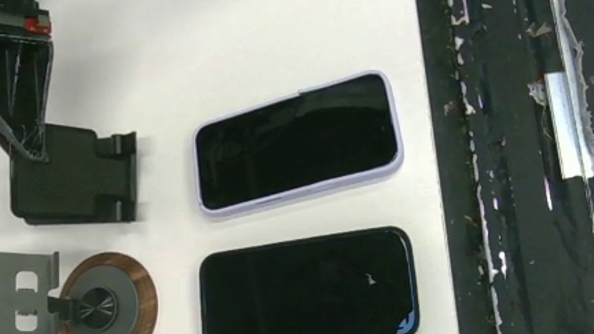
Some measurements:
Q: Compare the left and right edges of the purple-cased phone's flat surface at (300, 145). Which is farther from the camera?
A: Left.
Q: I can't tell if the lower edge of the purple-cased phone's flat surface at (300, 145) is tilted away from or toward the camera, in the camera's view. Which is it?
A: Toward.
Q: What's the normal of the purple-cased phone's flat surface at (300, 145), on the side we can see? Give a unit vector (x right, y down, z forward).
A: (-0.29, -0.32, -0.90)
